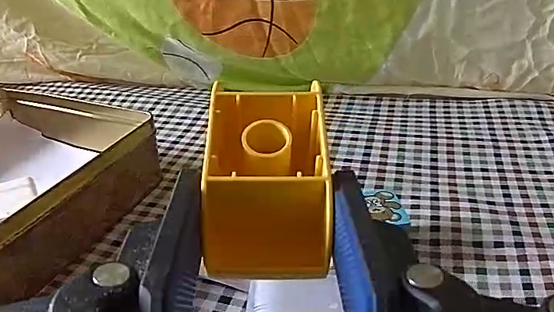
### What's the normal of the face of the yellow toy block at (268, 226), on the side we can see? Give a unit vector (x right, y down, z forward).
[0.10, 0.34, -0.94]

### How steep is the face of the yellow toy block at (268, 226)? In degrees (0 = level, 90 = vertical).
80 degrees

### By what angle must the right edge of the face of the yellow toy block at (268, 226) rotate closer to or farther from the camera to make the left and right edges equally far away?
turn it 5 degrees closer to the camera

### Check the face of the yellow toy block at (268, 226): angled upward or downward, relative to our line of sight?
downward

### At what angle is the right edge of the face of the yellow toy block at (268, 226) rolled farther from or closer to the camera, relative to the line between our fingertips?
4 degrees farther from the camera

